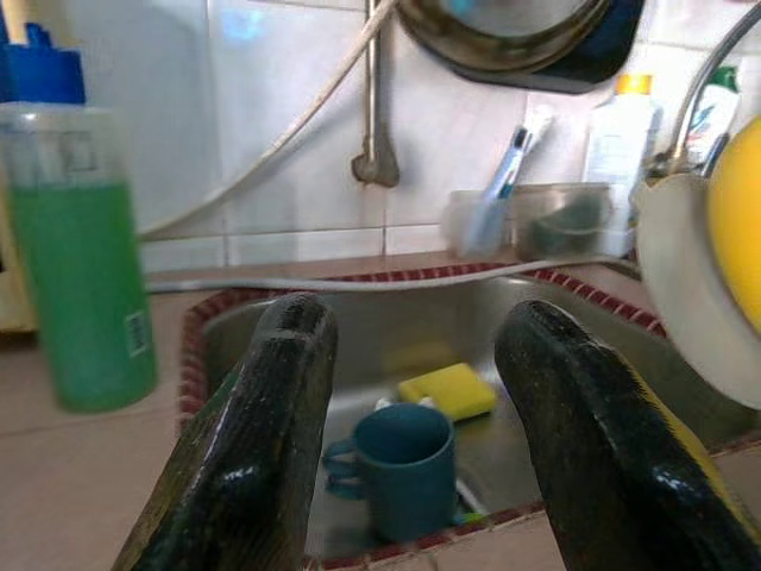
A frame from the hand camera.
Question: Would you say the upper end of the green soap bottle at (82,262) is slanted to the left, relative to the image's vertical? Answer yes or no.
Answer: Yes.

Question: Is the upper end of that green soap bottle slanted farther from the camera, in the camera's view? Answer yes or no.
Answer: No.

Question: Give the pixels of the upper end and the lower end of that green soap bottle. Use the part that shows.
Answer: (49,103) and (113,409)

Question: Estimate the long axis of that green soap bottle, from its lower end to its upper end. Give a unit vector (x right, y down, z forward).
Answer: (0.02, -0.93, -0.35)

